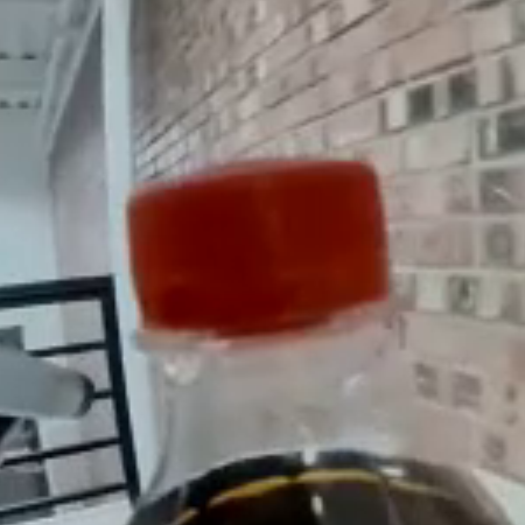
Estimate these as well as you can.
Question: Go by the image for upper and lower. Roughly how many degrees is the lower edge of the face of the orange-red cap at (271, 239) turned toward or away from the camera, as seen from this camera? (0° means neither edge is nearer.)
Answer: 8 degrees toward the camera

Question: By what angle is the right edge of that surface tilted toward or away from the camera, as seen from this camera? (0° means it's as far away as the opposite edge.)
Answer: 4 degrees toward the camera

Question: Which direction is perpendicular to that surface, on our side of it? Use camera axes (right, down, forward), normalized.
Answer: (-0.08, -0.09, -0.99)

